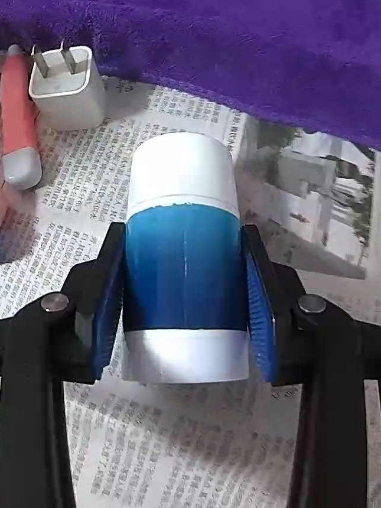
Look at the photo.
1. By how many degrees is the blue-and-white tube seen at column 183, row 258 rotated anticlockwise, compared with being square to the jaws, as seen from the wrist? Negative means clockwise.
3
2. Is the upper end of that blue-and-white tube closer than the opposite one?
Nope
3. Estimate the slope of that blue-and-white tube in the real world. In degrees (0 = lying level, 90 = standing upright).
0°
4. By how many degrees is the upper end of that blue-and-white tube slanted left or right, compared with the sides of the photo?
Left by 2°
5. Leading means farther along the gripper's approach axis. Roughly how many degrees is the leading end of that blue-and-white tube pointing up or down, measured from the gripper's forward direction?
Up by 46°
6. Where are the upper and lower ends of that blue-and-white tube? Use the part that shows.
column 179, row 132 and column 188, row 383
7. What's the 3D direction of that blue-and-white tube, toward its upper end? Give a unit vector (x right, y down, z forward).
(-0.04, -0.98, 0.20)
